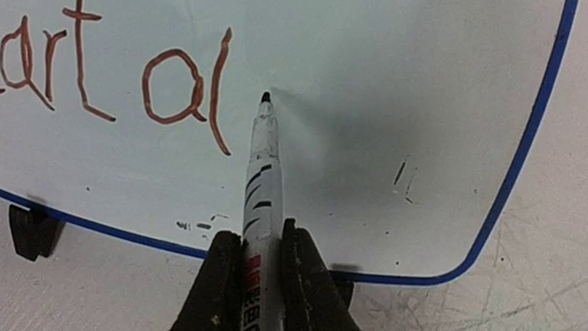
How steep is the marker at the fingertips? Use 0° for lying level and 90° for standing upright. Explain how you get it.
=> Ends: upper (x=265, y=92); lower (x=261, y=330)
Axis, lower to upper (right, down, forward): x=-0.05, y=-0.63, z=0.77
Up: x=0.10, y=-0.40, z=-0.91
Result: 27°
